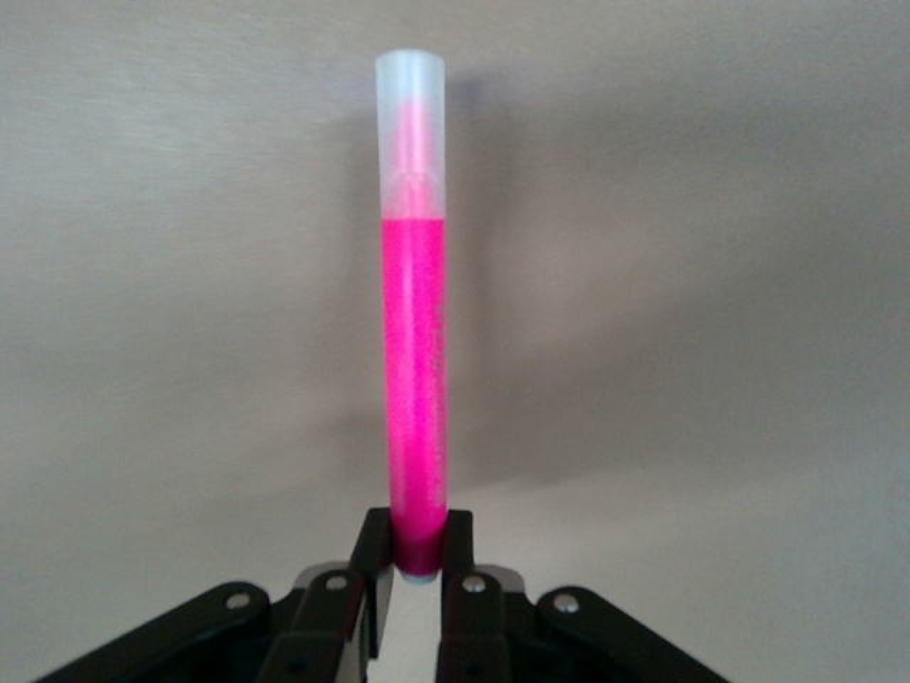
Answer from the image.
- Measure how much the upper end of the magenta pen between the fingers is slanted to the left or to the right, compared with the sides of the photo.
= left by 2°
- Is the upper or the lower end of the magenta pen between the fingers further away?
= lower
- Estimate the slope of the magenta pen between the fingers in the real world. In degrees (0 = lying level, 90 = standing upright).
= 11°
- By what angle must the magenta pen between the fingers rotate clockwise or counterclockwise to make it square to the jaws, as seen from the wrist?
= 0°
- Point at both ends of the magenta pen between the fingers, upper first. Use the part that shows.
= (405, 50) and (423, 581)
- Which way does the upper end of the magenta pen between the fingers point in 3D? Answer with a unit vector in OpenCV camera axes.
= (-0.02, -0.98, -0.18)
